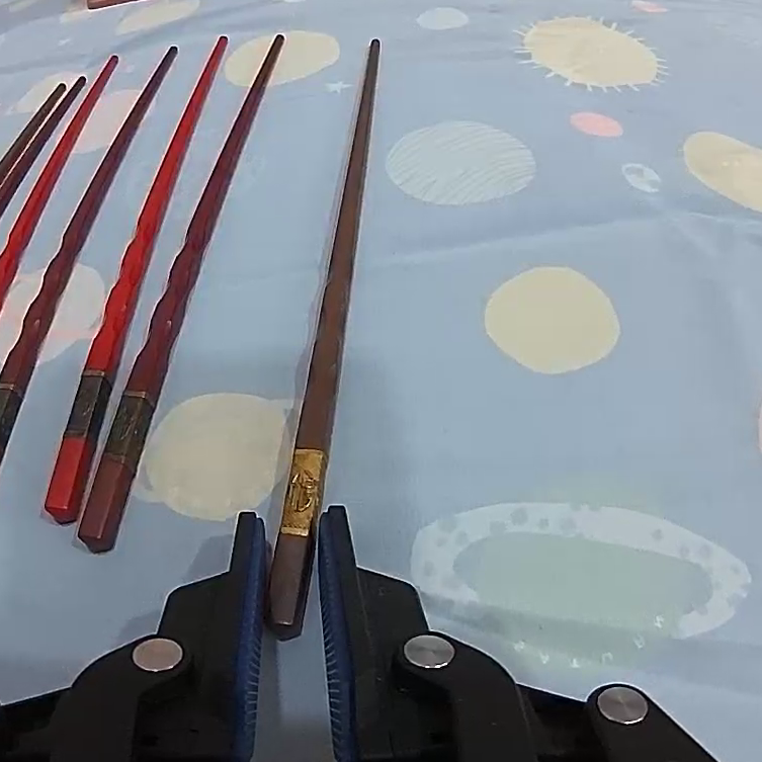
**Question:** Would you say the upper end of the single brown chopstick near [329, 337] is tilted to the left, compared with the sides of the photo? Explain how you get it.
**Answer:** Ends: upper [374, 39]; lower [279, 636]
Result: No

